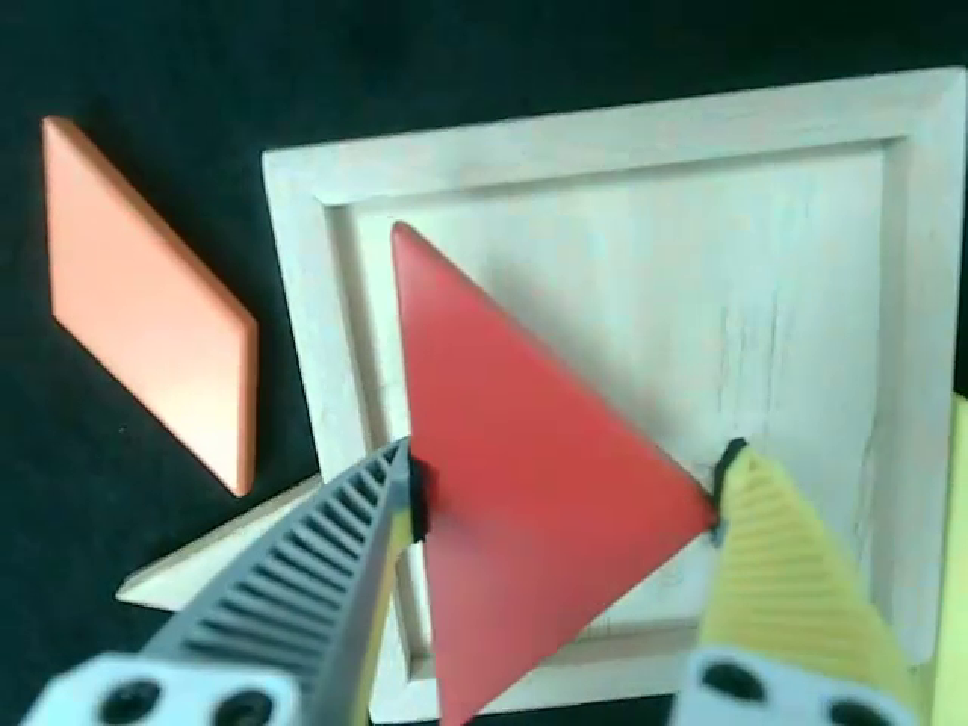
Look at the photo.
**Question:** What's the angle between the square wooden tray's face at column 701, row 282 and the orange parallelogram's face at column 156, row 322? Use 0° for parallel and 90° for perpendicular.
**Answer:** 2°

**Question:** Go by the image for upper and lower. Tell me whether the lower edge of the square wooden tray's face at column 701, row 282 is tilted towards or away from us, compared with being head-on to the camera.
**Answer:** away

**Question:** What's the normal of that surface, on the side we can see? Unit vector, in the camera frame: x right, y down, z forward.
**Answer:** (0.02, 0.29, -0.96)

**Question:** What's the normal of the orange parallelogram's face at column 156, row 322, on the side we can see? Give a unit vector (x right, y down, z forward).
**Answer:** (-0.02, 0.29, -0.96)

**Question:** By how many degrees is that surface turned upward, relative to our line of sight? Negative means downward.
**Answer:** -15

